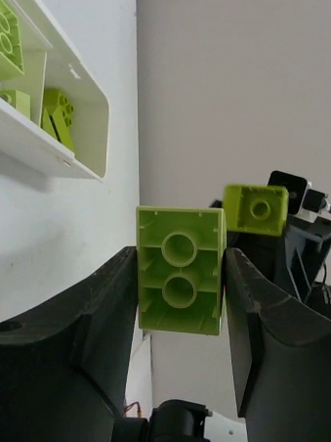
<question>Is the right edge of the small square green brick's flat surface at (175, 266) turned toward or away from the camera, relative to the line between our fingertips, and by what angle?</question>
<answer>Toward the camera by 8 degrees.</answer>
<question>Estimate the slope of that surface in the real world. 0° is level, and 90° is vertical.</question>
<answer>88 degrees.</answer>
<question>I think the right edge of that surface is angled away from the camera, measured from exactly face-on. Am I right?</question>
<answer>No.</answer>
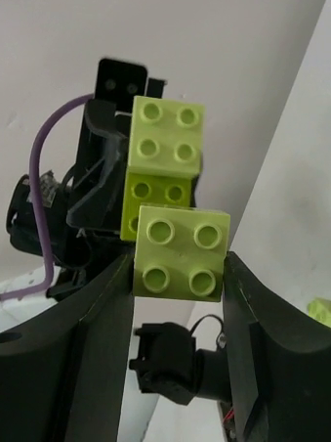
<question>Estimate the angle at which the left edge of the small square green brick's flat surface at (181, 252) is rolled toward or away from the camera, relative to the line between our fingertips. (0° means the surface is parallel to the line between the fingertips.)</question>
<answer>0 degrees.</answer>
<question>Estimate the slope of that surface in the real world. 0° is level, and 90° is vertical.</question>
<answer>78 degrees.</answer>
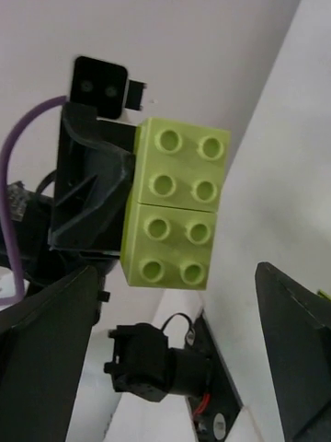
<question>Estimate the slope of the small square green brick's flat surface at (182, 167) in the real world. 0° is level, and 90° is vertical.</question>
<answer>83 degrees.</answer>
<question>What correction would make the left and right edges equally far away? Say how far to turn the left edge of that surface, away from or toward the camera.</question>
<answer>Turn it away from the camera by 7 degrees.</answer>
